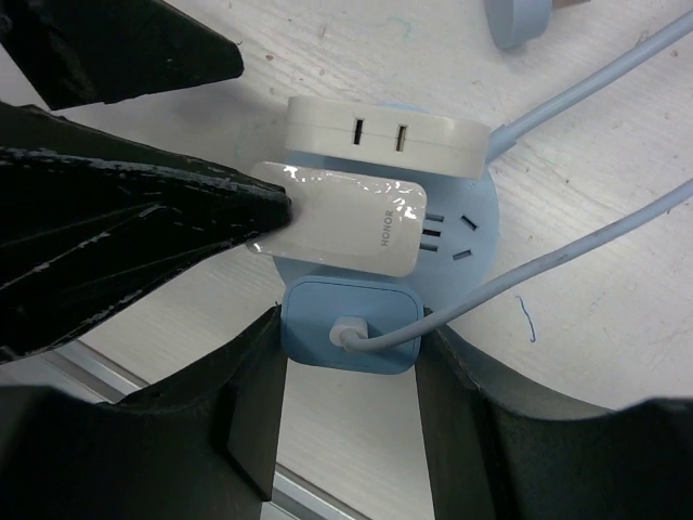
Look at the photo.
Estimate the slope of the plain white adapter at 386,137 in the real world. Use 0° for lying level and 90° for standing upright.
0°.
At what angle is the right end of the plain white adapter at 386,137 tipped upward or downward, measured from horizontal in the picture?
Down by 10°.
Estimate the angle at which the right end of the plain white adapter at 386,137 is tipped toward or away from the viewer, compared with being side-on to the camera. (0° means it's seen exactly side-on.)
Toward by 7°.
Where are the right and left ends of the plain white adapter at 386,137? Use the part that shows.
487,155 and 286,120
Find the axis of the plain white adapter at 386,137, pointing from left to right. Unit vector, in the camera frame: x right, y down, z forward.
(0.97, 0.21, -0.15)
